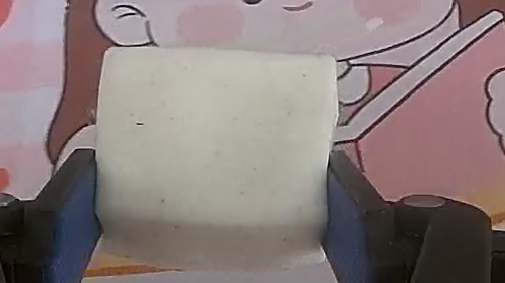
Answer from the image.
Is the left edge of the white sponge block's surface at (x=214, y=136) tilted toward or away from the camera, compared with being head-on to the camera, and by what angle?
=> 6° away from the camera
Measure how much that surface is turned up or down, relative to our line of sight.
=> 21° up
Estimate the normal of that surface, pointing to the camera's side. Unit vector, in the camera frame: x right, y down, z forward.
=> [-0.05, -0.36, -0.93]
